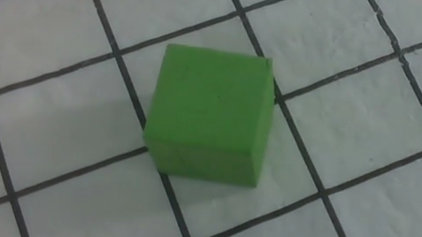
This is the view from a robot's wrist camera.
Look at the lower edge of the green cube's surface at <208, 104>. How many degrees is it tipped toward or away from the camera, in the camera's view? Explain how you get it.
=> Normal (right, down, forward): x=-0.08, y=-0.34, z=-0.94
Result: Toward by 21°.
